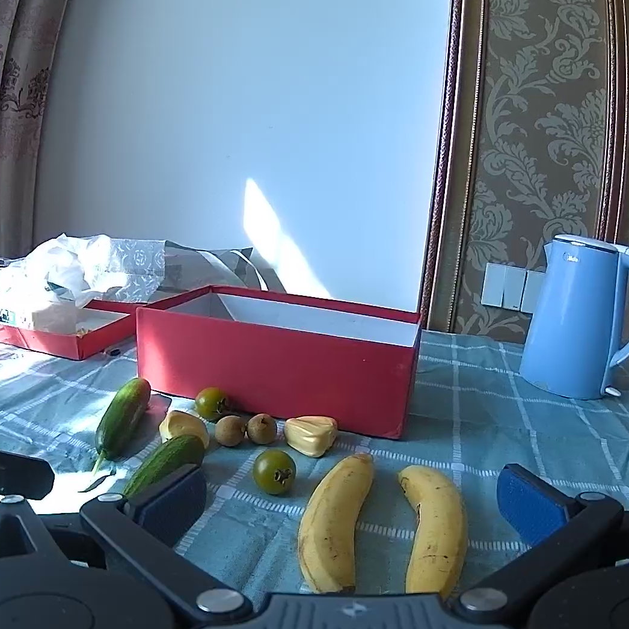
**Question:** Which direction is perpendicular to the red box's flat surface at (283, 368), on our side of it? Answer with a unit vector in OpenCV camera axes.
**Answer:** [-0.26, 0.19, -0.95]

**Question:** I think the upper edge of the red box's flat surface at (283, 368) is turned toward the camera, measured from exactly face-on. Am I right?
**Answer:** Yes

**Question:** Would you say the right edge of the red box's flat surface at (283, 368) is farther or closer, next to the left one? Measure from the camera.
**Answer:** Closer

